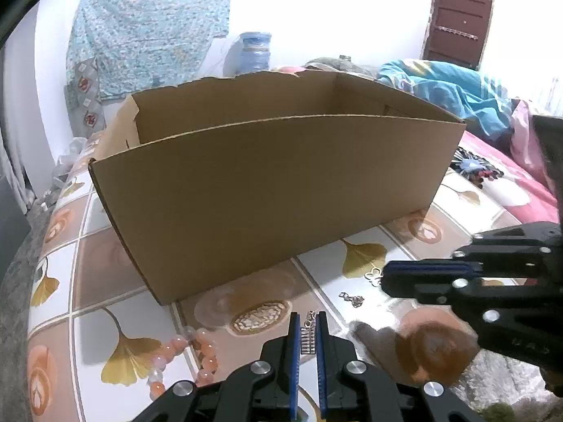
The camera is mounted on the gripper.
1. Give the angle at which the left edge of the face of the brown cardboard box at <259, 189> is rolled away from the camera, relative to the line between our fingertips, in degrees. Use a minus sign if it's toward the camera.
-30
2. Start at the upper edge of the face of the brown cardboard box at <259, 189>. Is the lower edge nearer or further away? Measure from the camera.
Further away
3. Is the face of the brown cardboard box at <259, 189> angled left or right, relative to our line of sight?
Right
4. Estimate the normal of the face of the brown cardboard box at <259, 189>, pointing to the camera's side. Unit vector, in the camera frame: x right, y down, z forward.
[0.43, 0.60, -0.67]
